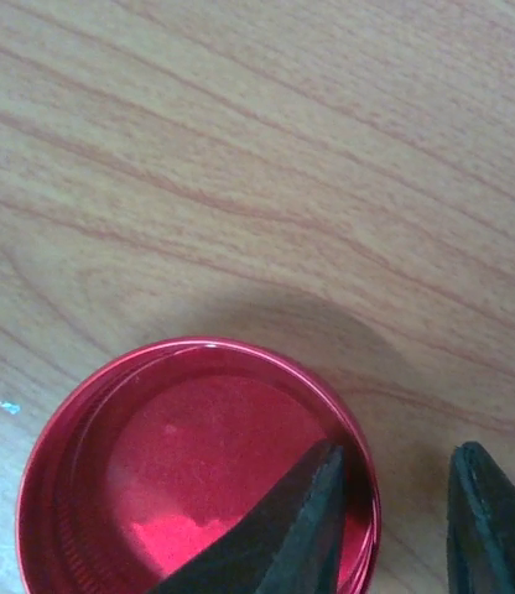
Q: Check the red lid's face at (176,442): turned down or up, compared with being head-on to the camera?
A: Down
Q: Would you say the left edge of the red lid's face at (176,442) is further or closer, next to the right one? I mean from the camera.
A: Further
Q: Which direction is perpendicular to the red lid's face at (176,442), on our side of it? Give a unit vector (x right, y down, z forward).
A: x=-0.23, y=0.07, z=-0.97
